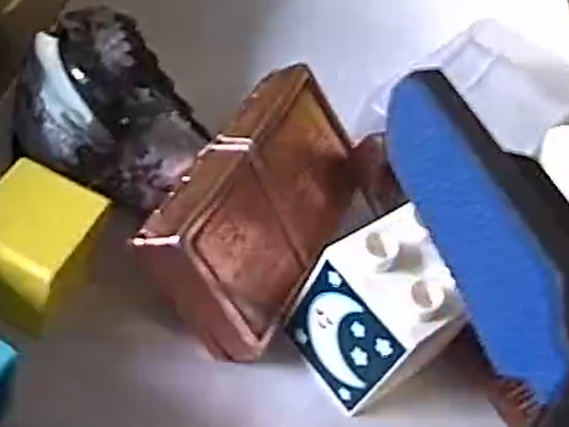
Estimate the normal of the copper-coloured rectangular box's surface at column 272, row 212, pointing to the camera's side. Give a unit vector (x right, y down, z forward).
[0.77, -0.11, -0.63]
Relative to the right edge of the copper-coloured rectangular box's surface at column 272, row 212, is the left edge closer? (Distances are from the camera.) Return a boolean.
True
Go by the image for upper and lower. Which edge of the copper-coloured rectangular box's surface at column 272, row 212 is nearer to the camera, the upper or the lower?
Lower.
